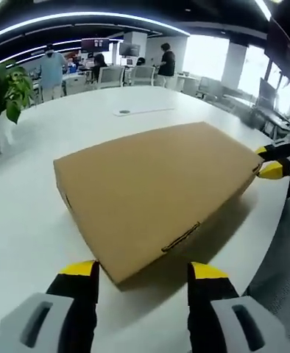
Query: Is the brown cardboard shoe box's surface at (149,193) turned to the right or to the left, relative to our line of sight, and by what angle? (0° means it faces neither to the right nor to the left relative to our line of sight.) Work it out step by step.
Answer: Normal (right, down, forward): [0.10, -0.73, -0.68]
Result: To the right by 9°
